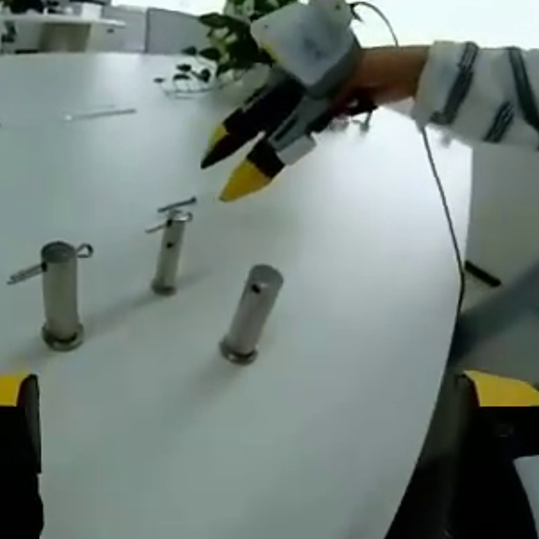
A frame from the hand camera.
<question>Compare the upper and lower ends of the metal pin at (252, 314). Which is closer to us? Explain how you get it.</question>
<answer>Ends: lower (232, 361); upper (271, 266)
Axis, upper to lower (right, down, forward): [-0.30, 0.76, 0.57]
Result: the upper end</answer>
